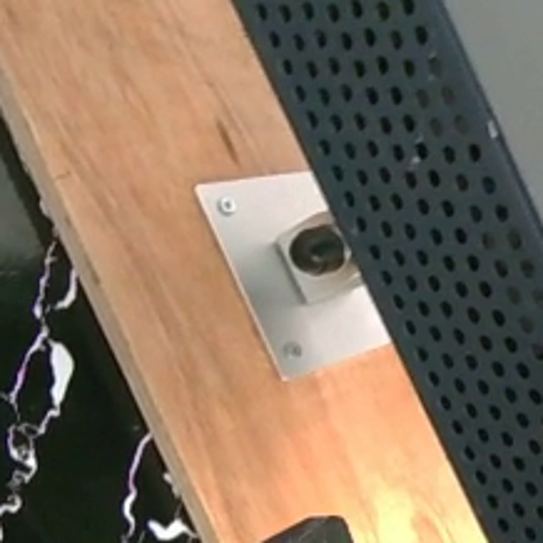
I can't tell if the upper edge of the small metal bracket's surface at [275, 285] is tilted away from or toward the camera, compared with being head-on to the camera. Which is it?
away from the camera

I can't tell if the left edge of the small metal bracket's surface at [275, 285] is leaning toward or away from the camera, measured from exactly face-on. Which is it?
toward the camera

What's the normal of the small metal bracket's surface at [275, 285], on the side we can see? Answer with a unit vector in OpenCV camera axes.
x=0.56, y=-0.37, z=-0.74

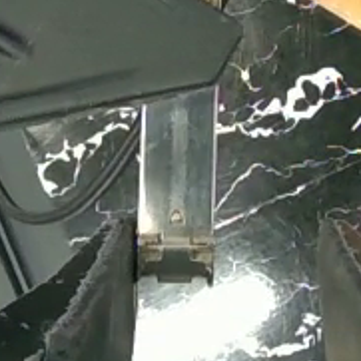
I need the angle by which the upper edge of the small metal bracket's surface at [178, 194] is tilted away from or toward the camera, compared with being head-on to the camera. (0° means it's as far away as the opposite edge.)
away from the camera by 1°

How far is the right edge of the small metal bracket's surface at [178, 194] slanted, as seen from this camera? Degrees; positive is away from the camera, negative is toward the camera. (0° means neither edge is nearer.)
1

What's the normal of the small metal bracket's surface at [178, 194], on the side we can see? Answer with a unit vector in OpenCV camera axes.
x=0.02, y=-0.03, z=-1.00

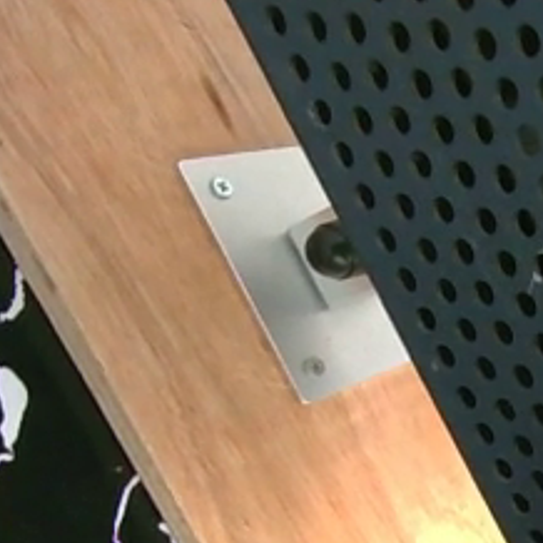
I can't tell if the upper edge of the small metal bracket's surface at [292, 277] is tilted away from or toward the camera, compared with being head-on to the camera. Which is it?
away from the camera

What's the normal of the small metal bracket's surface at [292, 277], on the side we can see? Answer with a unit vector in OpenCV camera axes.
x=0.55, y=-0.34, z=-0.76

